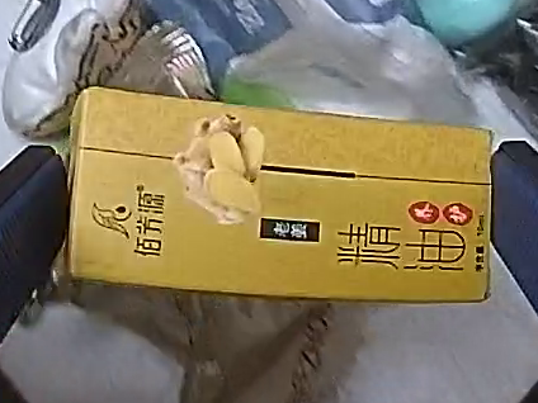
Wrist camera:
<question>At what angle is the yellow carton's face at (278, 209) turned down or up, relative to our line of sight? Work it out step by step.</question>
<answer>Normal (right, down, forward): x=0.17, y=-0.12, z=-0.98
Result: 7° up.</answer>
